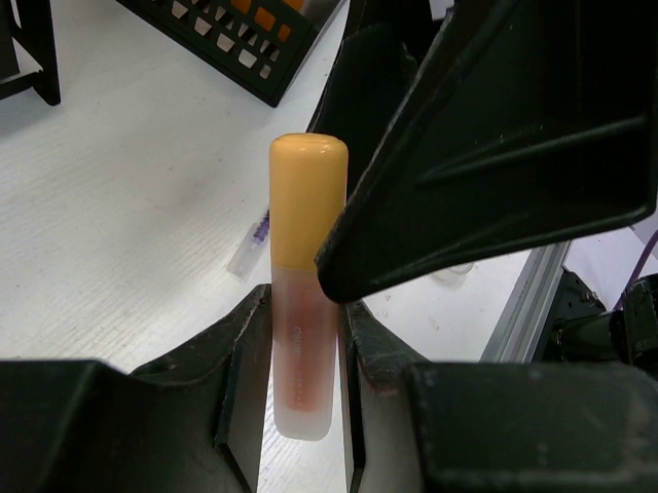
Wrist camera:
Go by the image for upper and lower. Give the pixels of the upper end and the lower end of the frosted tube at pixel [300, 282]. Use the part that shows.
[300, 133] and [301, 440]
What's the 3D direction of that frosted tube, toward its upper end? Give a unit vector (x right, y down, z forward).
x=0.02, y=-0.93, z=-0.37
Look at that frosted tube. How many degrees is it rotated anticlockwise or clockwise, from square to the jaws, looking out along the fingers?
clockwise by 1°
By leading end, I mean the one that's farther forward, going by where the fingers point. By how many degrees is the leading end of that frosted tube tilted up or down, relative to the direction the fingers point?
up by 62°
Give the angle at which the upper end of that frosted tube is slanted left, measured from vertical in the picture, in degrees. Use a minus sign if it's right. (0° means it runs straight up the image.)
0
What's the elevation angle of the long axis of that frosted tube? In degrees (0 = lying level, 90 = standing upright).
40°
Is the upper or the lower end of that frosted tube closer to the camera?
upper
